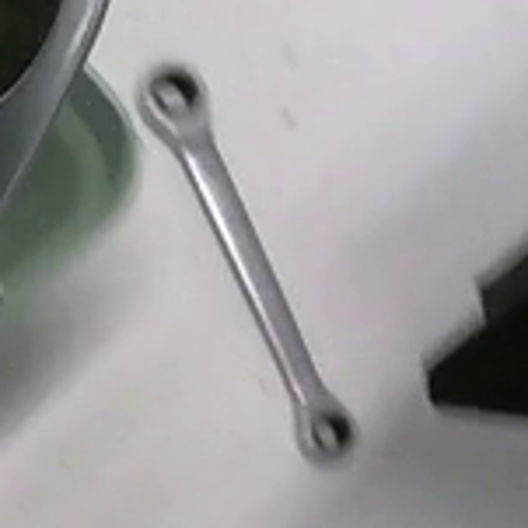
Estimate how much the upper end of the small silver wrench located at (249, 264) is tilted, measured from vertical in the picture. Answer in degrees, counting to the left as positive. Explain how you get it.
Ends: upper (159, 68); lower (337, 458)
Result: 25
